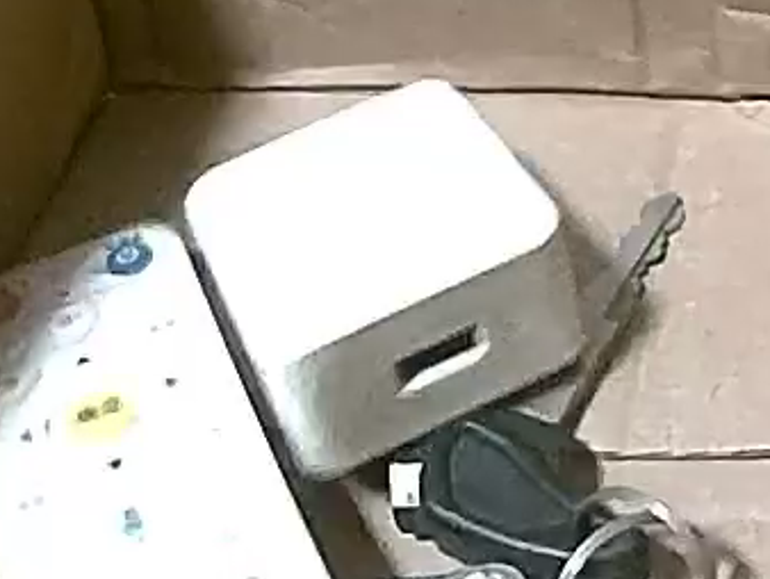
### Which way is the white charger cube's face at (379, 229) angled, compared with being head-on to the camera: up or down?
Up.

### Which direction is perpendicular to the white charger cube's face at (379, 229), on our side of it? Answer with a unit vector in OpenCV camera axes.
x=-0.25, y=-0.66, z=-0.70

